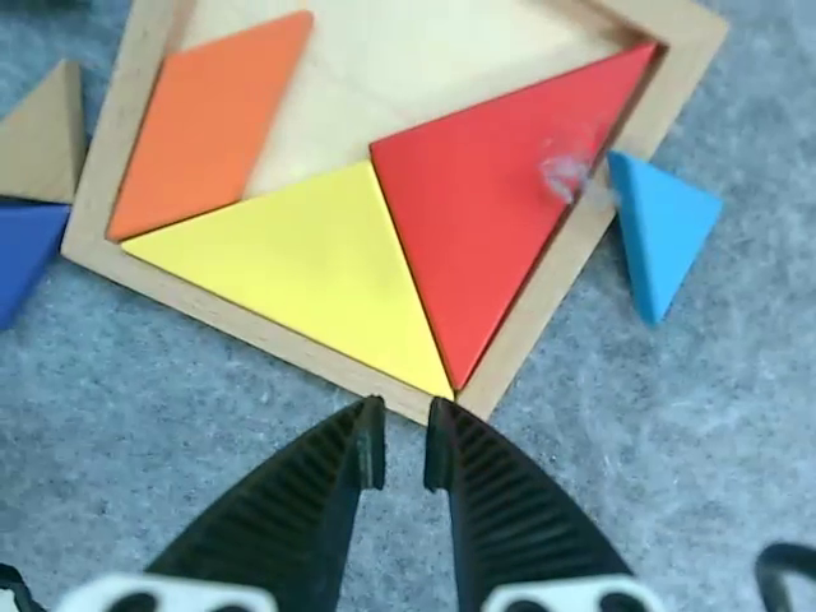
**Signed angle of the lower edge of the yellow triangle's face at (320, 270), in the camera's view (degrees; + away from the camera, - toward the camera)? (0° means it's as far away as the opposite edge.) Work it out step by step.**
Normal (right, down, forward): (-0.05, 0.32, -0.95)
Result: 16

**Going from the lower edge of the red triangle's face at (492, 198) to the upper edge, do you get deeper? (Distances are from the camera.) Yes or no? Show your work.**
Normal (right, down, forward): (-0.05, 0.32, -0.95)
Result: No

